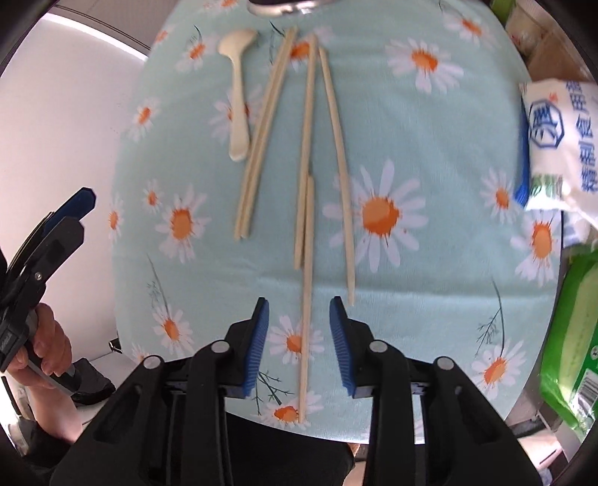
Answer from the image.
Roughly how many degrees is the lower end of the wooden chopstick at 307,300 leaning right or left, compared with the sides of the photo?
2 degrees left
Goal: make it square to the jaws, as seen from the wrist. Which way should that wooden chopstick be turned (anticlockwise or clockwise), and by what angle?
Turn it 1 degree anticlockwise
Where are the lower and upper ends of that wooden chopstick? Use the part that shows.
301,422 and 310,175
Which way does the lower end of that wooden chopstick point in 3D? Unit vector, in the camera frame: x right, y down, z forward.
x=-0.03, y=1.00, z=0.06
